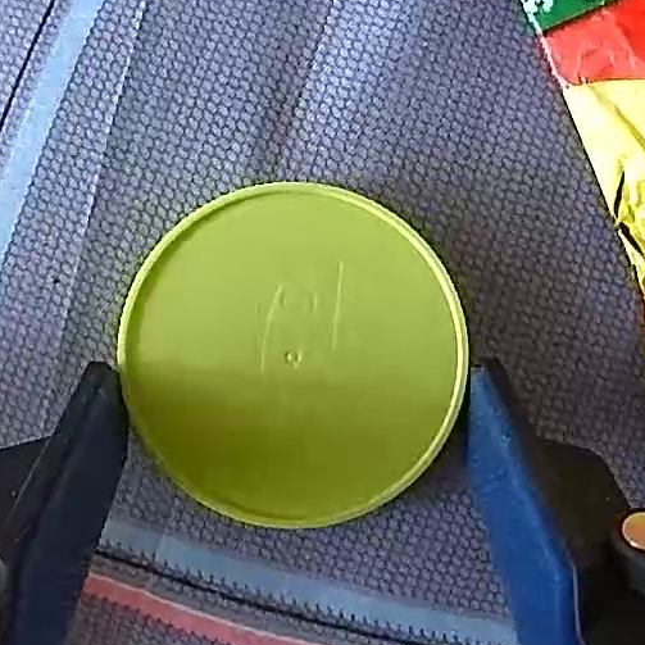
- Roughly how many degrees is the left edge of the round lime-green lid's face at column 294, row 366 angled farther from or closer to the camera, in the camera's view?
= Farther by 3°
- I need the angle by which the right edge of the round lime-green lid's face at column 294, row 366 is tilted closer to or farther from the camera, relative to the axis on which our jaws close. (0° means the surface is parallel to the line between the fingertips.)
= Closer by 3°
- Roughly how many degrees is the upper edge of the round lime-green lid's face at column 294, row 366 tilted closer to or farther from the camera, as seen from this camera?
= Closer by 6°
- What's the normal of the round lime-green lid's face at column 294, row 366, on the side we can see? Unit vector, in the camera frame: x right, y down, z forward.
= x=-0.02, y=0.05, z=-1.00
